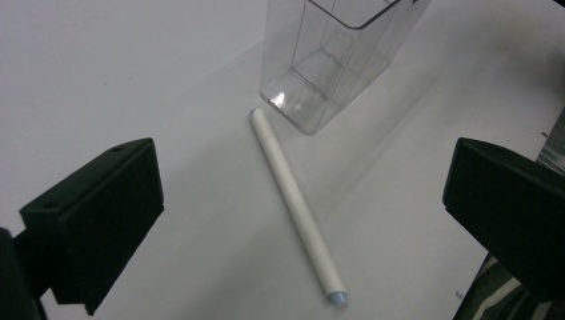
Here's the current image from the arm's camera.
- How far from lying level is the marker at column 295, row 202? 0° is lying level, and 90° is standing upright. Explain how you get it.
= Ends: lower column 342, row 305; upper column 253, row 110
Axis, upper to lower (right, down, forward): [0.39, 0.84, -0.36]
Up: [0.12, -0.45, -0.89]
Result: 1 degree.
